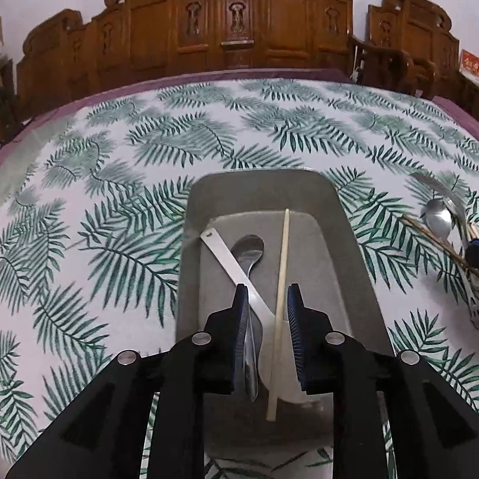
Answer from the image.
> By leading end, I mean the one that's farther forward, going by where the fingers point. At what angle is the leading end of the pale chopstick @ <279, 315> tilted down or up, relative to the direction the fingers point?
up by 32°
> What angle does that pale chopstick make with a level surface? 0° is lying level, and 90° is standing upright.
3°
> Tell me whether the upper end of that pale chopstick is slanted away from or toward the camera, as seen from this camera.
away
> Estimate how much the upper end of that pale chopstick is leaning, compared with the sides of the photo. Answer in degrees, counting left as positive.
-5
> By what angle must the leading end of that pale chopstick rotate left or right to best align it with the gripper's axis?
turn it left by 6°
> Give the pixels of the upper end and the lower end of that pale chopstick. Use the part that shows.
<286, 208> and <270, 421>
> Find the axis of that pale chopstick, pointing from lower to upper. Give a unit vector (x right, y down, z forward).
(0.17, -0.75, 0.64)
